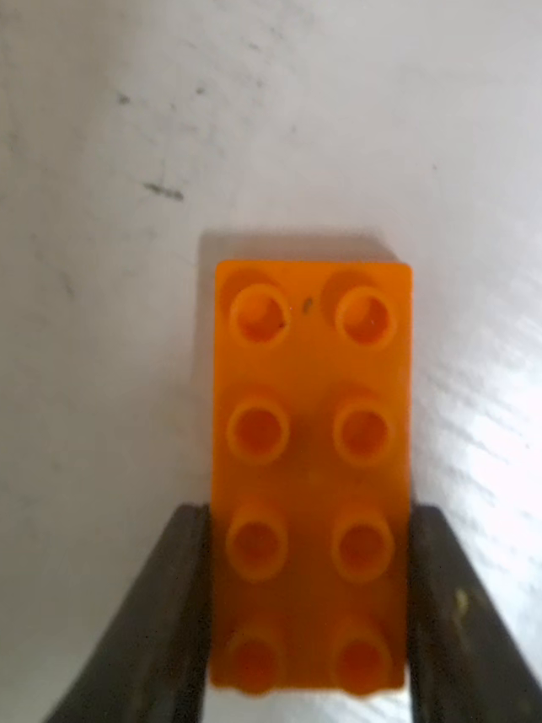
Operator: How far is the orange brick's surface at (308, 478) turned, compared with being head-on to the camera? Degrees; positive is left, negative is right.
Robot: 1
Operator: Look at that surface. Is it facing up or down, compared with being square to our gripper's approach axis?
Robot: up
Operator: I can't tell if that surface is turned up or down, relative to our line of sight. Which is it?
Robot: down
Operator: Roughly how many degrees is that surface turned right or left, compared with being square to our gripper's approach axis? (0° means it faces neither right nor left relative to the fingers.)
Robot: 1 degree left
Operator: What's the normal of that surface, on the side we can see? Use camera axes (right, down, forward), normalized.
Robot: x=-0.08, y=0.21, z=-0.97
